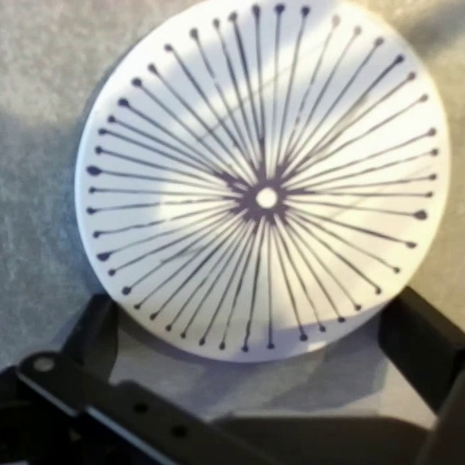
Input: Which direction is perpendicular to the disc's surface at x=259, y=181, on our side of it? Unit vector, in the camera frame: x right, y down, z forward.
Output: [0.18, 0.27, -0.95]
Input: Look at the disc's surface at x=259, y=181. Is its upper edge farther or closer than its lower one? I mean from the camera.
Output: closer
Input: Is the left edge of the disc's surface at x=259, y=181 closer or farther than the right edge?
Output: closer
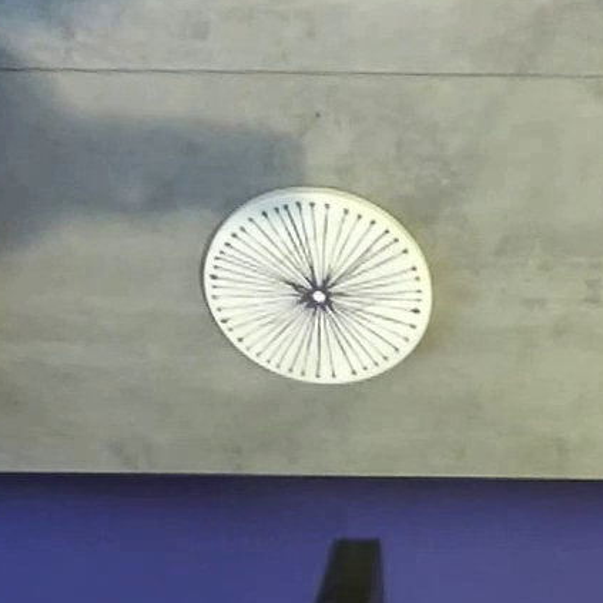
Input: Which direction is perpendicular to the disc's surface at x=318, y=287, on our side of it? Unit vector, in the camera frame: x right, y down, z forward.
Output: [-0.15, 0.56, -0.81]
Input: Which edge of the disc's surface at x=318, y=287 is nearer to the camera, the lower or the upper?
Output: upper
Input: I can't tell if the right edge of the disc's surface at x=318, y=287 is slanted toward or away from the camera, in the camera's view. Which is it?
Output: toward
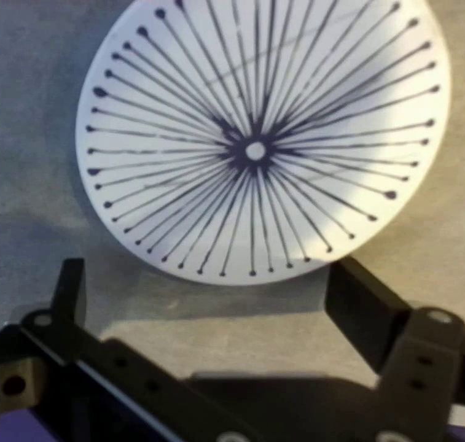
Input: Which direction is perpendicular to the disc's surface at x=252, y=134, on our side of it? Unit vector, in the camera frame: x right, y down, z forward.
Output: [0.15, 0.53, -0.83]
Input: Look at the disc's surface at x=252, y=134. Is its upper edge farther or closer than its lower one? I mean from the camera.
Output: closer
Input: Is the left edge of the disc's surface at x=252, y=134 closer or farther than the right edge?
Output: closer
